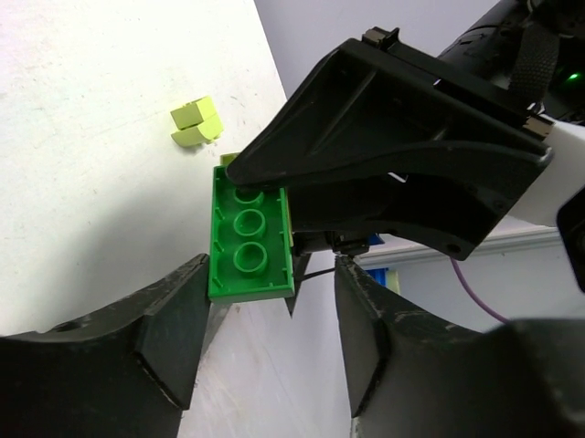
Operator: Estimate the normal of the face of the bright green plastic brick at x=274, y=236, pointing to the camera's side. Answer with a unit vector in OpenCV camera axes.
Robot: (-0.04, -0.54, -0.84)
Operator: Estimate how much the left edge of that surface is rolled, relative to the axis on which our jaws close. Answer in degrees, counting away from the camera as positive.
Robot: 3
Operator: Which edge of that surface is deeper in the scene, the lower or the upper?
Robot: Upper
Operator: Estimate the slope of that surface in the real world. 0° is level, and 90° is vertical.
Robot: 69 deg
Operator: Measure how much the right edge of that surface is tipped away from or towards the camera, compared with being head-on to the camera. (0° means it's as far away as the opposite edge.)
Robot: 5 deg towards
